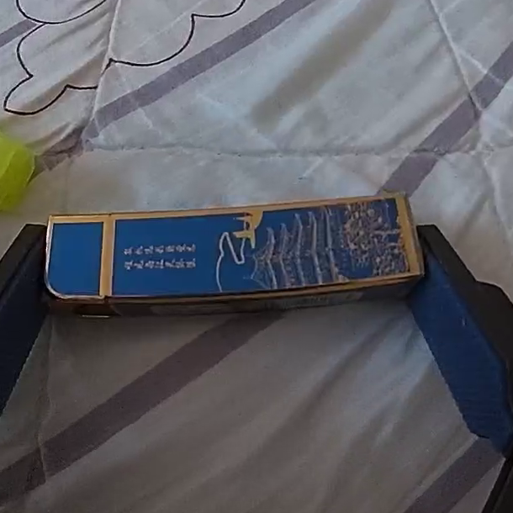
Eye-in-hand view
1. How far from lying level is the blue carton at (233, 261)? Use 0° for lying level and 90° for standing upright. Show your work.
Ends: left (45, 262); right (421, 244)
Axis, right to left (right, down, forward): (-1.00, 0.05, -0.03)
Up: (0.00, -0.40, -0.92)
Result: 0 deg
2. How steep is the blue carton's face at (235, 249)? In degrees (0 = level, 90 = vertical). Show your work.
Normal (right, down, forward): (0.00, -0.34, -0.94)
Up: (0.00, -0.40, -0.92)
Result: 4 deg
